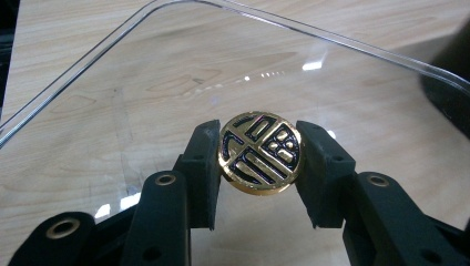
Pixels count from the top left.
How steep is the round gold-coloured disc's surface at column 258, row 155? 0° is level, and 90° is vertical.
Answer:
6°
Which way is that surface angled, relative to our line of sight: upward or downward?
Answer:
upward
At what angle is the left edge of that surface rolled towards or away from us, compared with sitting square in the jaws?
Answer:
away from us by 1°
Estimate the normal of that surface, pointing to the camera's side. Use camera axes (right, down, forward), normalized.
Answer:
x=-0.01, y=-0.46, z=-0.89
